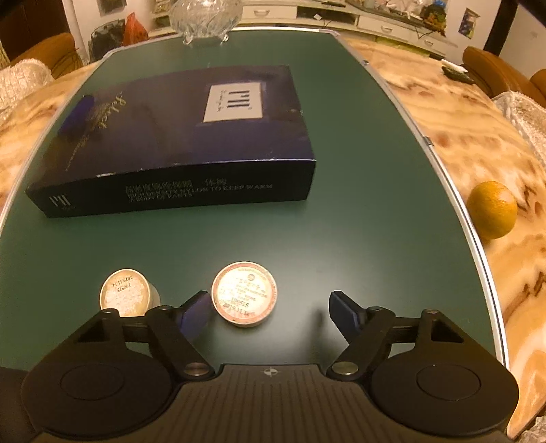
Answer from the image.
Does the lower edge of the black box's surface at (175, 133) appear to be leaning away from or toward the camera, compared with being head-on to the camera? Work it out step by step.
Normal (right, down, forward): (0.05, -0.50, -0.86)
Result: toward
